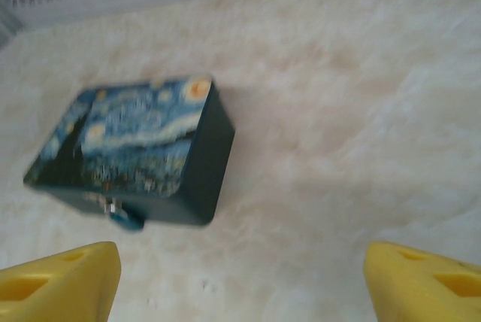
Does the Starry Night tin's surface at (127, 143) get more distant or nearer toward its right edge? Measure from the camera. Nearer
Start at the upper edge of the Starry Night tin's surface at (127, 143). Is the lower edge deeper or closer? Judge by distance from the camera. Closer
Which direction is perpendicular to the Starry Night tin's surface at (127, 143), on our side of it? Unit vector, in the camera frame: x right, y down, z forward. (-0.28, -0.52, -0.81)
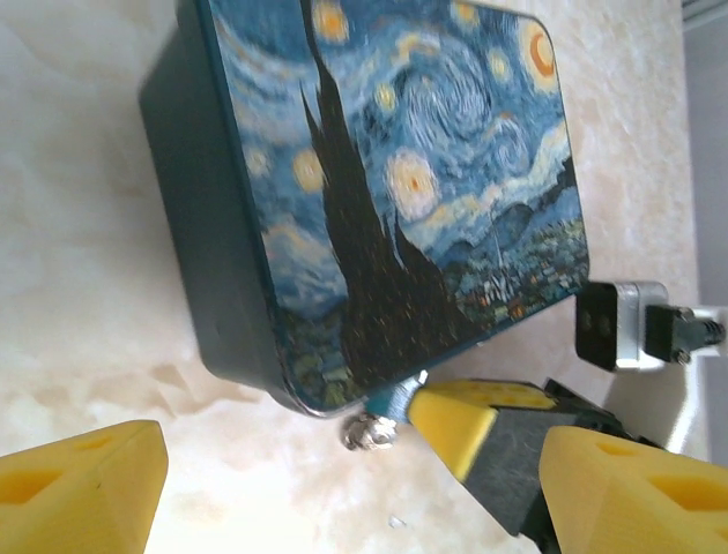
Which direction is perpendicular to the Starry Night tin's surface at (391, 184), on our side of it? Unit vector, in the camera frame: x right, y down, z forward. (0.61, -0.06, -0.79)
